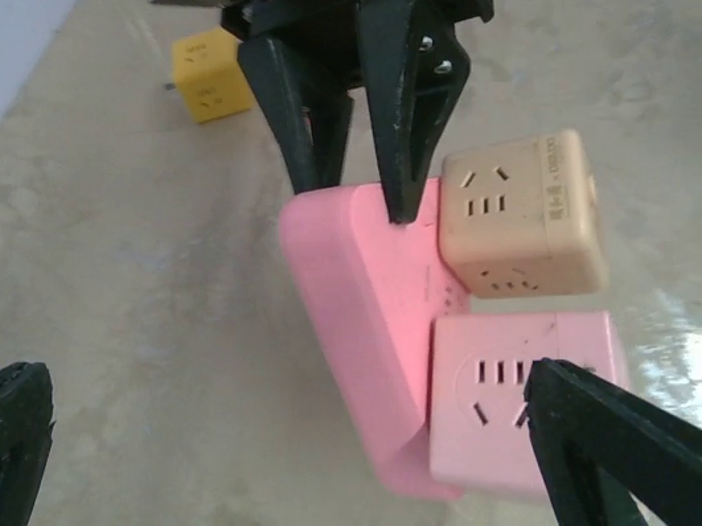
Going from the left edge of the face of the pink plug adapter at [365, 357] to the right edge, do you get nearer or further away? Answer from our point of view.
nearer

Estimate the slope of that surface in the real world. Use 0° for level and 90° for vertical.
57°

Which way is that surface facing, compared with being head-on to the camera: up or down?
down

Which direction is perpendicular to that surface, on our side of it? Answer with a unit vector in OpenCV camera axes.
[-0.29, 0.48, -0.83]

